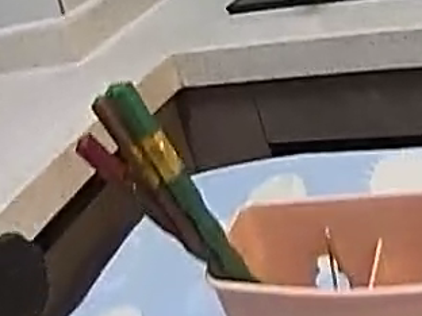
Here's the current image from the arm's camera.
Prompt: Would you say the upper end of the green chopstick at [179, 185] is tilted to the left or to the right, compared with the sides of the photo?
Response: to the left

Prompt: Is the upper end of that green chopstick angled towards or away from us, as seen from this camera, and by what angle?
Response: towards us by 20 deg

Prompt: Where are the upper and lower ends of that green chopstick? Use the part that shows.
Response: [115, 82] and [247, 286]

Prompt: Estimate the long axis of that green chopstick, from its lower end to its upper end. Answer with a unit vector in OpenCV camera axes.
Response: [-0.51, -0.79, -0.33]

